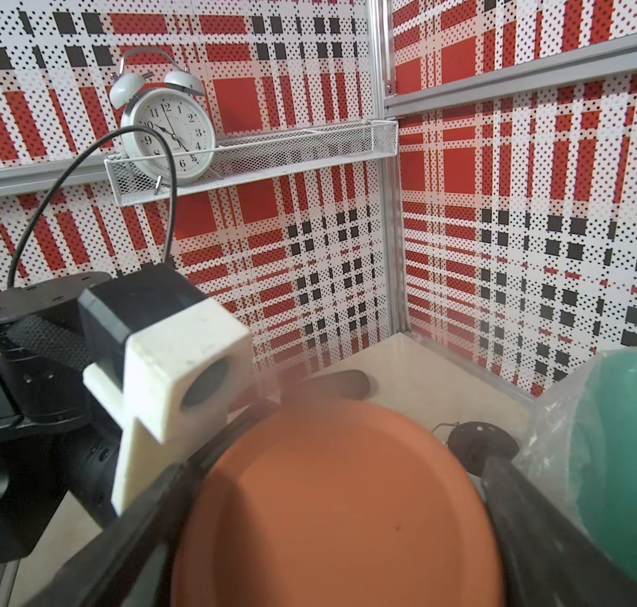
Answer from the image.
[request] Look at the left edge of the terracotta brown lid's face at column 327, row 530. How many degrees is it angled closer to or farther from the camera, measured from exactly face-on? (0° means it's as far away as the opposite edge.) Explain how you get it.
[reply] Normal (right, down, forward): (0.00, -0.77, -0.64)
Result: closer by 1°
